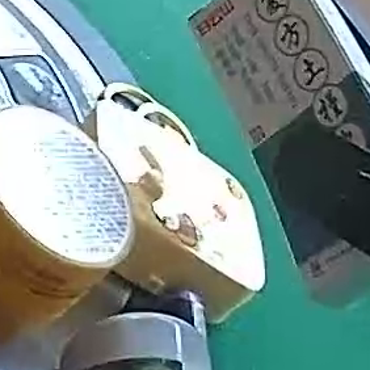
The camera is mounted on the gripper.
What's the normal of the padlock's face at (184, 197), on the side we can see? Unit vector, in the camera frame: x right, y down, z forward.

x=0.64, y=-0.61, z=-0.47

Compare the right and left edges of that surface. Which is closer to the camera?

left

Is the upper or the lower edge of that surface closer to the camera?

lower

